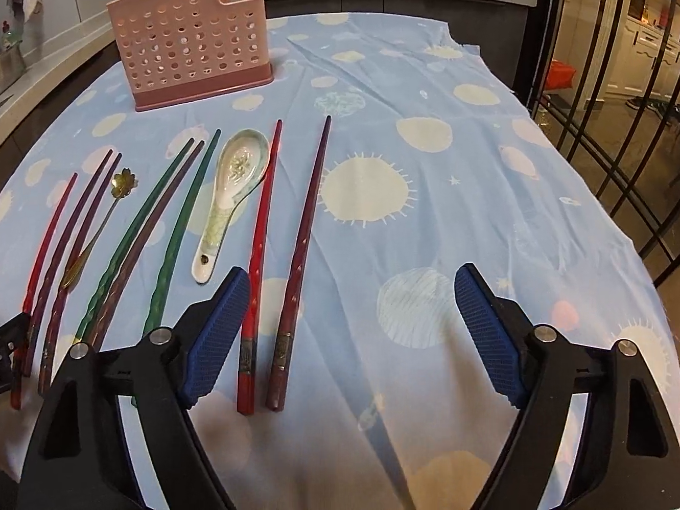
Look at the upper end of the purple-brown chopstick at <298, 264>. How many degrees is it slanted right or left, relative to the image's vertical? 11° right
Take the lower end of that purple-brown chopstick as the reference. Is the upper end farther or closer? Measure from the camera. farther
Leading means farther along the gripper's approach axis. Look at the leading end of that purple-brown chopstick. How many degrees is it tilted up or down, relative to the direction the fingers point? 29° up
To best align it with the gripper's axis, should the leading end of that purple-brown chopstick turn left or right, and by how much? turn it 4° left
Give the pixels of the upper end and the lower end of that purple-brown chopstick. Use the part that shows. <329, 116> and <273, 411>
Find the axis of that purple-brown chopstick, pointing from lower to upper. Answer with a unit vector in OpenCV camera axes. [0.09, -0.83, 0.56]
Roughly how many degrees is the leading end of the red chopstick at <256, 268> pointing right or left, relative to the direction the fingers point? 5° left
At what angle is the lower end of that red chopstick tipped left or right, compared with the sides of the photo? 7° left
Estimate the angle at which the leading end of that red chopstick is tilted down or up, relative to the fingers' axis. 29° up
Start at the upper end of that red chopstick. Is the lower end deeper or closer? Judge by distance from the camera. closer
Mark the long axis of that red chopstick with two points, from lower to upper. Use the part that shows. <246, 415> and <280, 119>
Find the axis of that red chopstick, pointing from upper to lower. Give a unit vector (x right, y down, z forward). [0.05, 0.82, -0.56]
